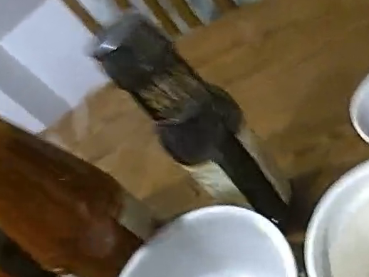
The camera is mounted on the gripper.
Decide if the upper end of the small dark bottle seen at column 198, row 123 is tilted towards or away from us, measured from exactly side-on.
towards
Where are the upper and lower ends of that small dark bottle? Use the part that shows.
column 108, row 27 and column 283, row 225
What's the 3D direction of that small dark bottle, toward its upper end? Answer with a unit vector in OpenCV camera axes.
(-0.60, -0.66, -0.46)
